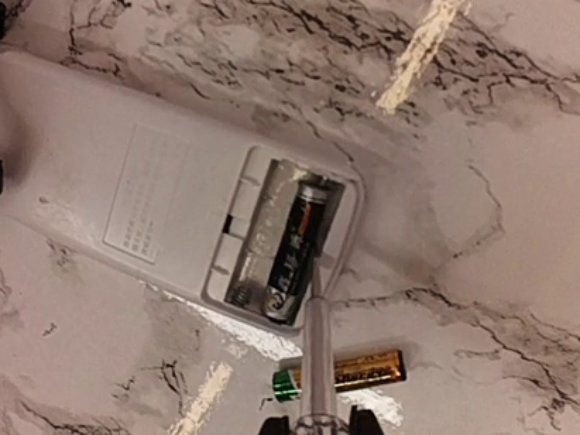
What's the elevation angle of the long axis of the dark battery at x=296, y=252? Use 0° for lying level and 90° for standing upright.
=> 0 degrees
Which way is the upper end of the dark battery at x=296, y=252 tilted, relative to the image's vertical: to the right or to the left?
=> right
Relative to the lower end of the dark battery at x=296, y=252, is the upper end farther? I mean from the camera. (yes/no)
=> no
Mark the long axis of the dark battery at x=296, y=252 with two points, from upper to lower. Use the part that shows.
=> x=316, y=184 and x=277, y=321
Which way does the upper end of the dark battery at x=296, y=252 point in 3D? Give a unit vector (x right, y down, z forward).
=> (0.26, -0.95, -0.18)
